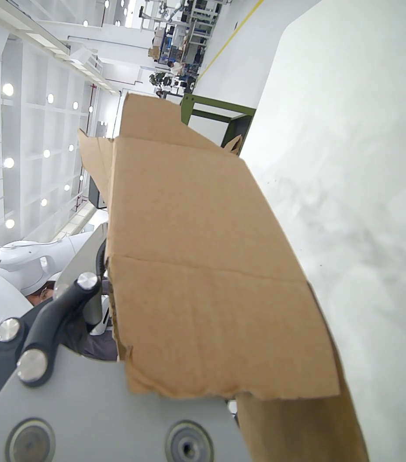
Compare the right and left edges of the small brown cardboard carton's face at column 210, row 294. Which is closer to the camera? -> The left edge.
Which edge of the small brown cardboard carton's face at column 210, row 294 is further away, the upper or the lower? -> The upper edge.
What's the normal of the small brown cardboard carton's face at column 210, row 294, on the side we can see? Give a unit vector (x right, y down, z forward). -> [0.37, -0.53, -0.76]
